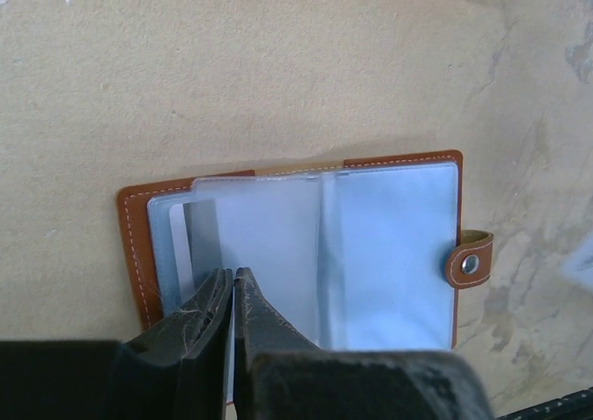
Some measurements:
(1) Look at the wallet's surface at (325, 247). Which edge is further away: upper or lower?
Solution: lower
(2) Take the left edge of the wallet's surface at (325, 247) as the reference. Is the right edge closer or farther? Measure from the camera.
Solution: farther
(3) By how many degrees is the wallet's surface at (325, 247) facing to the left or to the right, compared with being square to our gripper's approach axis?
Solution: 23 degrees right
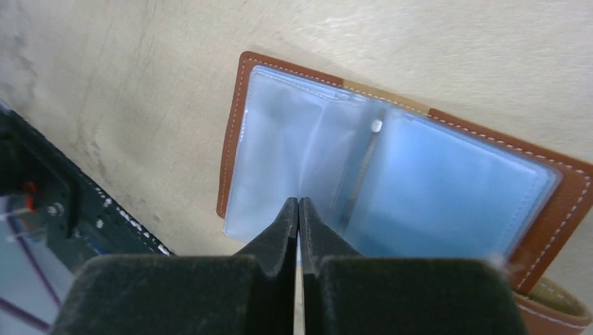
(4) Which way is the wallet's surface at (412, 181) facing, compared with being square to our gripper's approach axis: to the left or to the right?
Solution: left
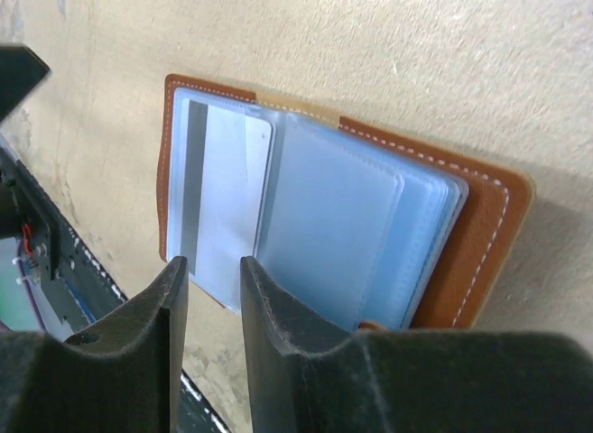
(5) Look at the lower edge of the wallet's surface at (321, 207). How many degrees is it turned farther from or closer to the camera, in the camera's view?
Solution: 8 degrees farther
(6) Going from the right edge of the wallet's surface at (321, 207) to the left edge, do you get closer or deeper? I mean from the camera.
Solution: deeper
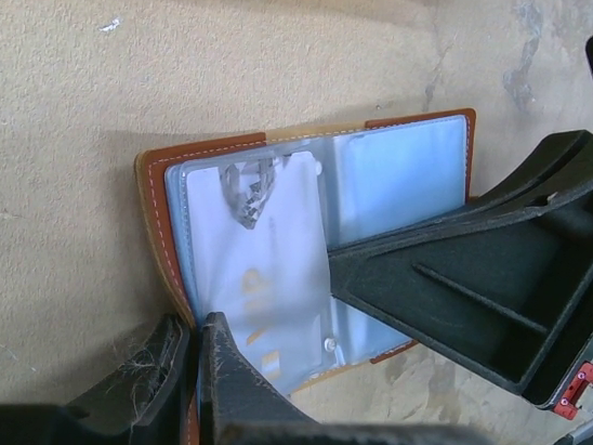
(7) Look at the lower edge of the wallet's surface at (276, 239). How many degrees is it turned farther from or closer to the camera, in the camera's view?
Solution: 11 degrees farther
